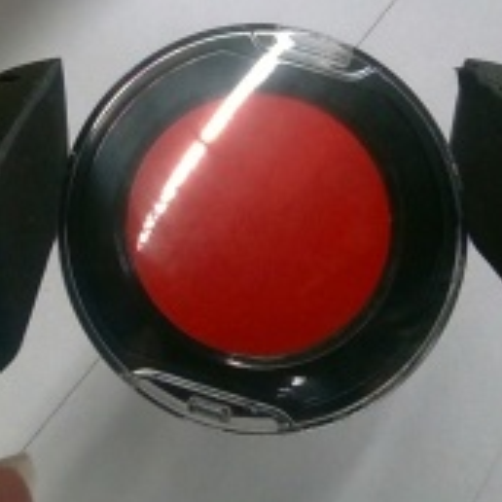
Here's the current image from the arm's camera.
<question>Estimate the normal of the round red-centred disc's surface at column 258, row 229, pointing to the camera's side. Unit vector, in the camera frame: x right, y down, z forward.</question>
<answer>x=0.06, y=-0.06, z=-1.00</answer>
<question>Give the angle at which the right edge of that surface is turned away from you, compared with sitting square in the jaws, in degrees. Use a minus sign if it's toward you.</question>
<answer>0</answer>
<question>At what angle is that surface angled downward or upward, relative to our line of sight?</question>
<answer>Up by 5°.</answer>
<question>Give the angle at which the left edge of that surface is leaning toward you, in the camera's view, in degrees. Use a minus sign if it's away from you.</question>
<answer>4</answer>
